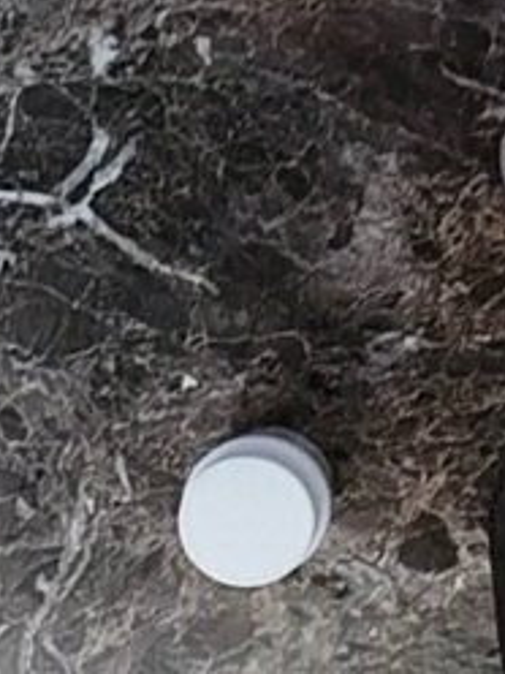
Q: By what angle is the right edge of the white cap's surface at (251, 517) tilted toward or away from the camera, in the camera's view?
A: toward by 7°
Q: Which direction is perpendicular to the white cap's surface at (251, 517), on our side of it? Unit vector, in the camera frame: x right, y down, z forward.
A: (-0.11, -0.04, -0.99)
